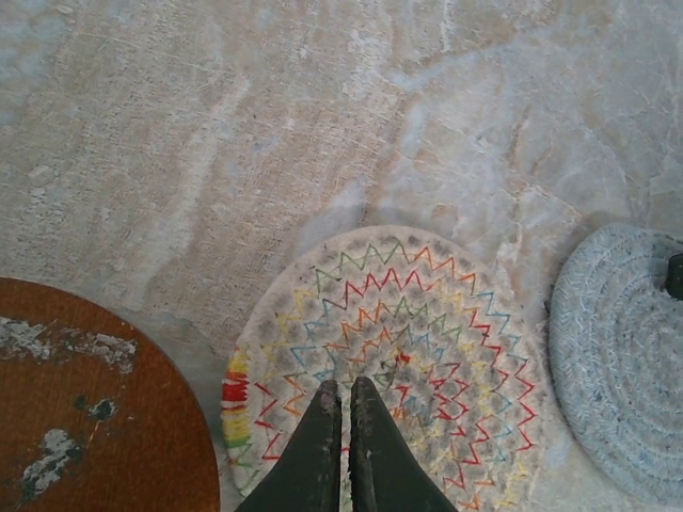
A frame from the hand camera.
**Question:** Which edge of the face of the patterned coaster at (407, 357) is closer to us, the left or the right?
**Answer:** Left

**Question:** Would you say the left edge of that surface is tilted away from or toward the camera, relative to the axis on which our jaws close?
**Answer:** Toward

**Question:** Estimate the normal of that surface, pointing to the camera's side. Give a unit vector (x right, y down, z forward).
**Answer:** x=0.35, y=-0.17, z=-0.92

